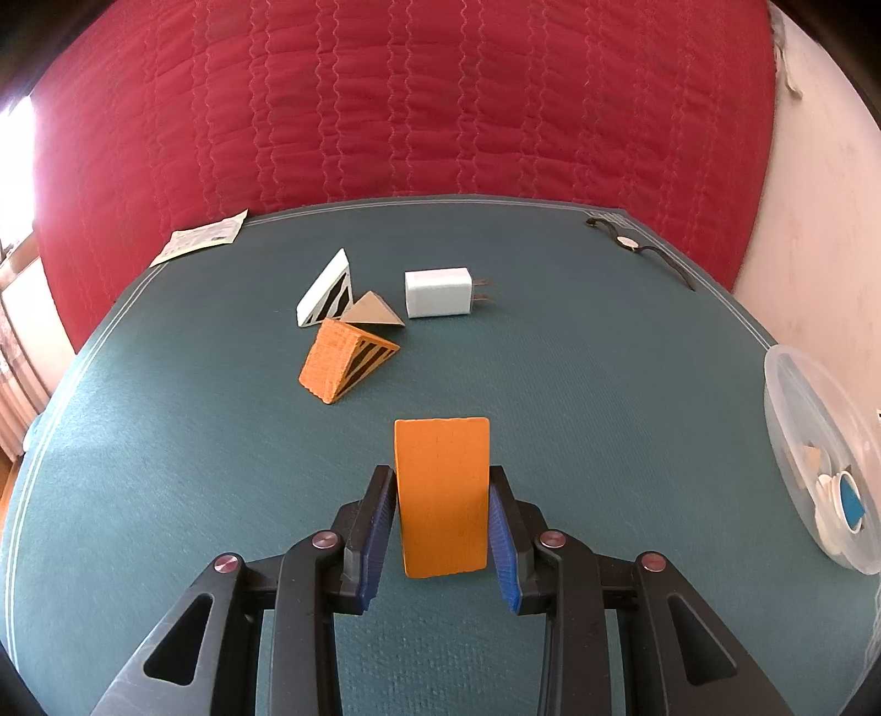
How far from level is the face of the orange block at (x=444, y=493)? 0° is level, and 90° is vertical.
49 degrees.
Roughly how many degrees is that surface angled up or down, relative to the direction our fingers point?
10 degrees up.
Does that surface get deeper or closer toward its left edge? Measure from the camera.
Closer.
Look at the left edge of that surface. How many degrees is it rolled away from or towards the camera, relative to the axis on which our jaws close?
8 degrees towards the camera.
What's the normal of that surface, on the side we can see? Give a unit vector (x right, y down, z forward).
(0.15, 0.02, -0.99)
